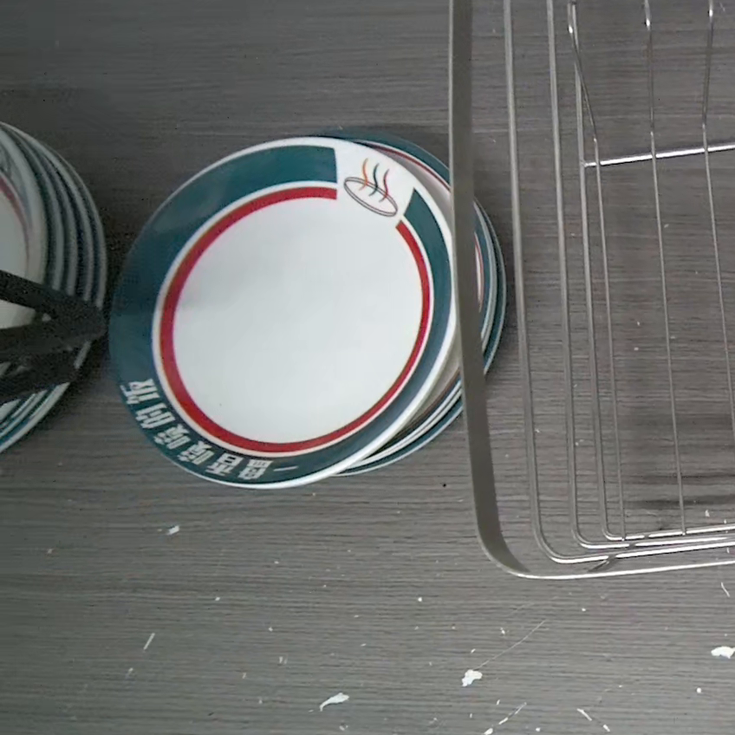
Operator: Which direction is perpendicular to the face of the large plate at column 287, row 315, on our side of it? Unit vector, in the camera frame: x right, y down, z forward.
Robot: x=-0.61, y=-0.27, z=-0.75
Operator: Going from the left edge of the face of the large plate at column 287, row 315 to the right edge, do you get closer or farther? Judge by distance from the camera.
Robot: closer
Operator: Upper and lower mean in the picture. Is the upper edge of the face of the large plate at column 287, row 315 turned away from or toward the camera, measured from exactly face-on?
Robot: away
